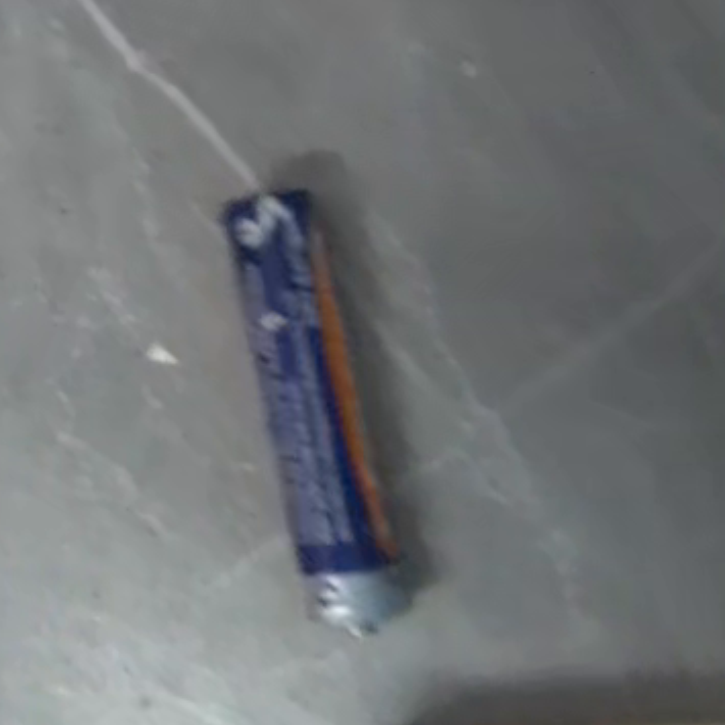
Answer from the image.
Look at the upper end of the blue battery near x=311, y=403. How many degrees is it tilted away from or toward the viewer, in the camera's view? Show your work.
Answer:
Ends: upper x=264, y=191; lower x=362, y=632
Axis, lower to upper (right, down, forward): [-0.19, -0.98, 0.06]
Result: 2 deg away
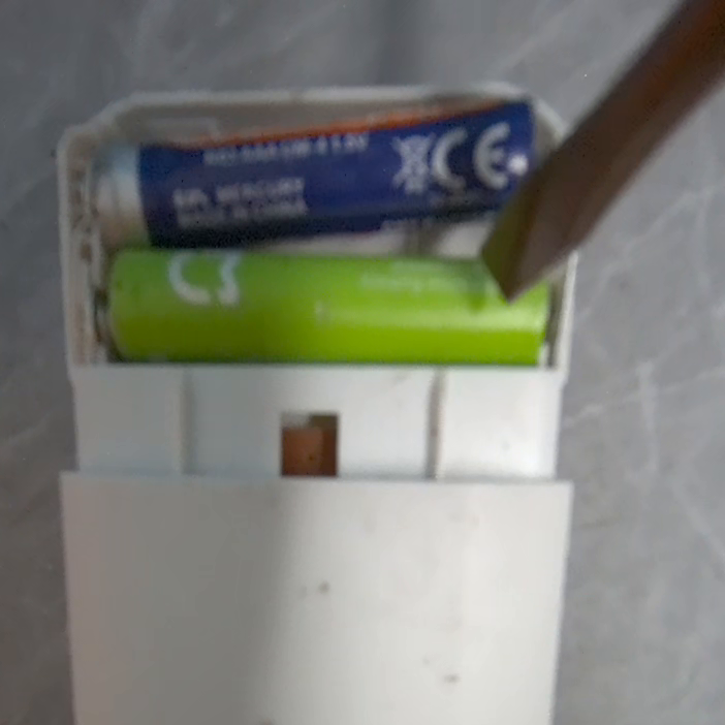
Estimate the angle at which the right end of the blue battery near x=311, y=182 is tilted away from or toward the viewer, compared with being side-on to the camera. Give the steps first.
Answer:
Ends: right x=534, y=158; left x=94, y=206
Axis, left to right (right, down, forward): [1.00, -0.06, -0.02]
Result: 4 deg toward
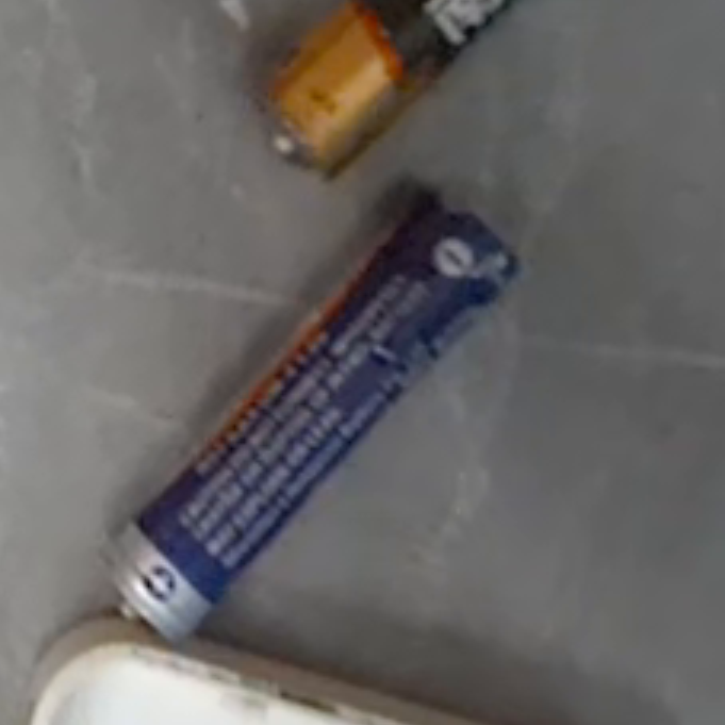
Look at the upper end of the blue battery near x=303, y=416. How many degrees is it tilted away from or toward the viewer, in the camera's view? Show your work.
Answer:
Ends: upper x=478, y=217; lower x=130, y=612
Axis, lower to upper (right, down, forward): [0.68, -0.74, 0.04]
Result: 0 deg
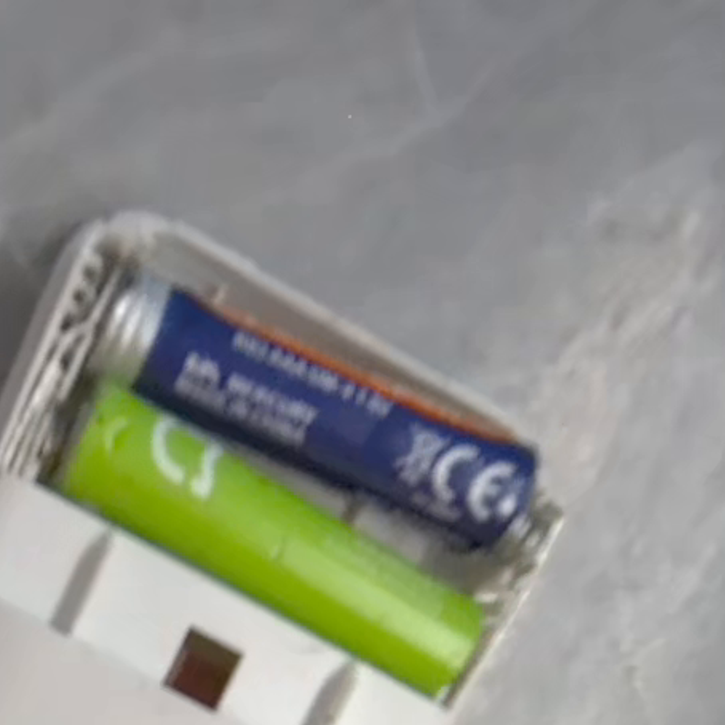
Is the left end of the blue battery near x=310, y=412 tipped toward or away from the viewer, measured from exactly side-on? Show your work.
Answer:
Ends: left x=104, y=323; right x=528, y=506
Axis, right to left (right, down, forward): [-0.88, -0.41, -0.24]
Result: toward
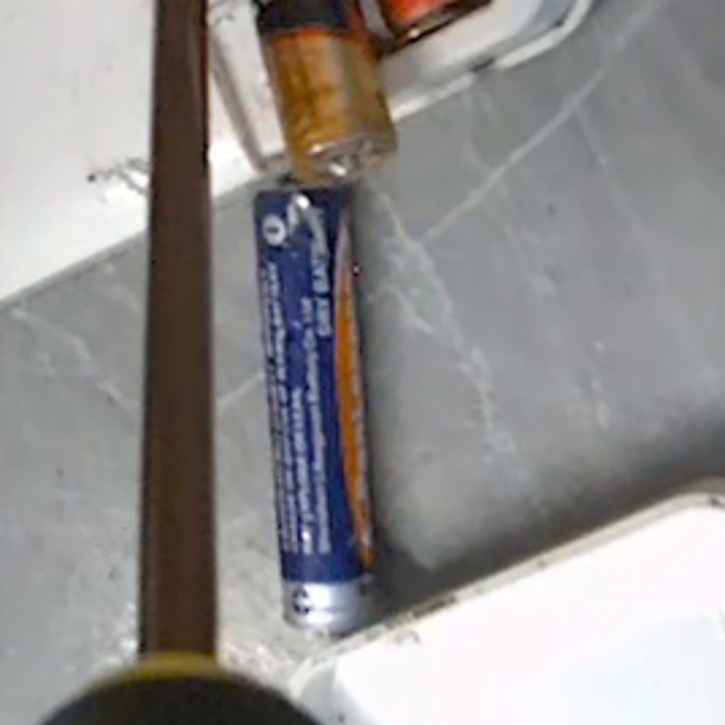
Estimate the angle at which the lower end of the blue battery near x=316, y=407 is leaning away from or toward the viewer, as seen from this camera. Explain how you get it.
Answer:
Ends: lower x=330, y=631; upper x=302, y=191
Axis, upper to lower (right, down, forward): [0.06, 0.99, 0.09]
Result: 6 deg away
